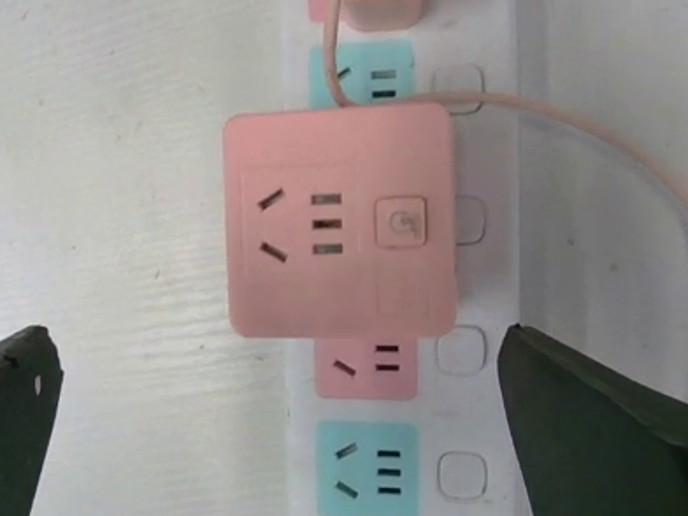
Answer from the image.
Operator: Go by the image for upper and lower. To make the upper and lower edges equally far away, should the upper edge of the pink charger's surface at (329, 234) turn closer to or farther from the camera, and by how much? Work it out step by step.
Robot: Normal (right, down, forward): [-0.15, 0.05, -0.99]
Result: turn it 1° farther from the camera
